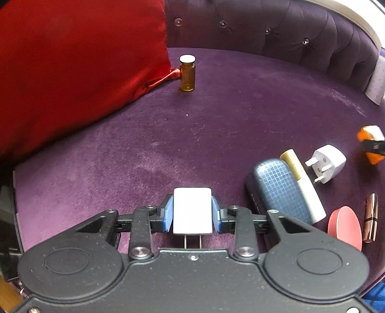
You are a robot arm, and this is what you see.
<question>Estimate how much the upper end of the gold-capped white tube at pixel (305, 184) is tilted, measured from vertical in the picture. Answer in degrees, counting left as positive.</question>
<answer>26</answer>
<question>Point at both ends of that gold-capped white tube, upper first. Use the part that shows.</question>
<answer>(286, 150) and (321, 220)</answer>
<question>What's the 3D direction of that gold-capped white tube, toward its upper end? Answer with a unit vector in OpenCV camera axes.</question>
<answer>x=-0.30, y=-0.83, z=0.48</answer>
